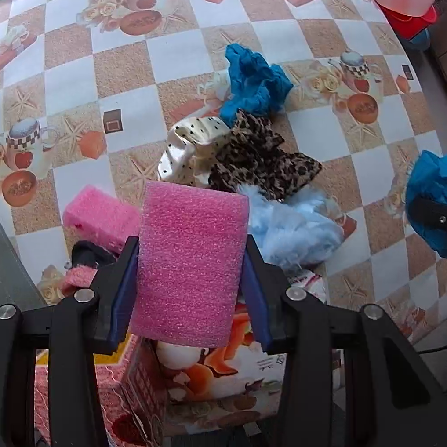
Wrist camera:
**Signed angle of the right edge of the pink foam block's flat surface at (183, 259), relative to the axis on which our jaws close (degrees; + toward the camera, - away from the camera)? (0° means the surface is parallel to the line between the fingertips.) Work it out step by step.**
Normal (right, down, forward): [0.19, 0.06, -0.98]
Line between the fingertips: [0.99, -0.01, 0.14]
Result: -3

